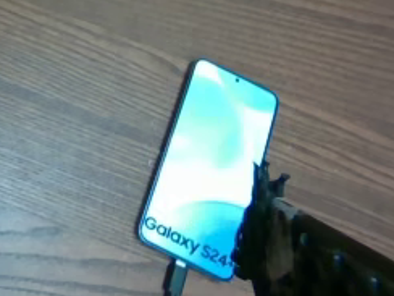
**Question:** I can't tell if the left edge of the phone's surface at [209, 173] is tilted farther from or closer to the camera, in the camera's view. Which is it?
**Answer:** Closer

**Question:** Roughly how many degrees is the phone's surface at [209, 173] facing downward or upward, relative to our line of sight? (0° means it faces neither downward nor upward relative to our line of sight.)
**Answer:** 10° up

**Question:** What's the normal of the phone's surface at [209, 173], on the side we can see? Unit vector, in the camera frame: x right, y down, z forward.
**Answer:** x=0.46, y=-0.19, z=-0.87

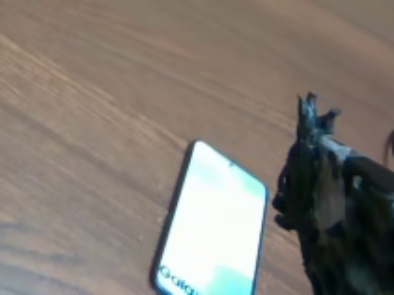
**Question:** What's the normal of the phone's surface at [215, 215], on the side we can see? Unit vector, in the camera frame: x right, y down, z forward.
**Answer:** x=0.55, y=-0.52, z=-0.66

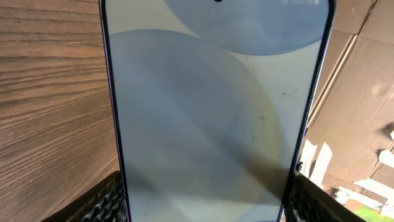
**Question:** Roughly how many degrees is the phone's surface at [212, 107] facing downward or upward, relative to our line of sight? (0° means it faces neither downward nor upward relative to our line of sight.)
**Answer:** 19° down

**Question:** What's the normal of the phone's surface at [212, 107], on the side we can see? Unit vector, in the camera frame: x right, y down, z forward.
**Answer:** x=-0.03, y=0.34, z=-0.94

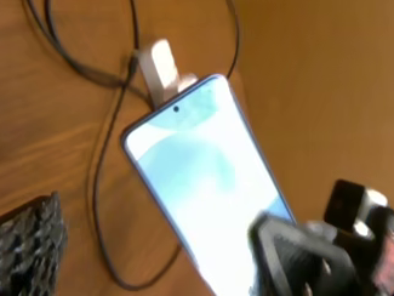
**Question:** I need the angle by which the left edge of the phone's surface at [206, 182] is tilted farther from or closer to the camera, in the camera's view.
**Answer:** 27° closer

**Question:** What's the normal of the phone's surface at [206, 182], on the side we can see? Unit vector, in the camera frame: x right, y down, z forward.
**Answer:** x=0.41, y=0.20, z=-0.89

